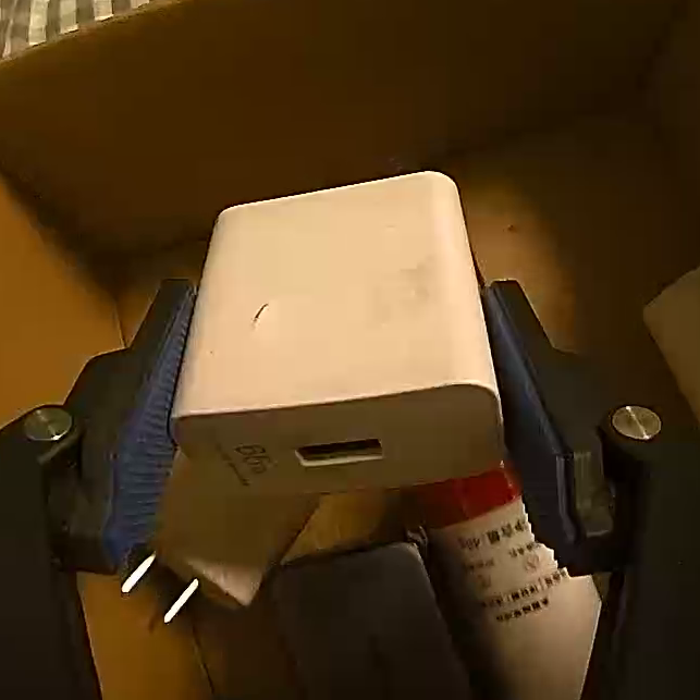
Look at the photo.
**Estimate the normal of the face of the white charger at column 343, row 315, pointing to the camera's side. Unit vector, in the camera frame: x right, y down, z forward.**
[-0.18, -0.61, -0.77]

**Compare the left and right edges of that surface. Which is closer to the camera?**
The right edge.

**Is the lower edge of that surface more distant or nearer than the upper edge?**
Nearer.

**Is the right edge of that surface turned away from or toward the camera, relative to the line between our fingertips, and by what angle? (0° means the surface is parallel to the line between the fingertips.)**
11° toward the camera.

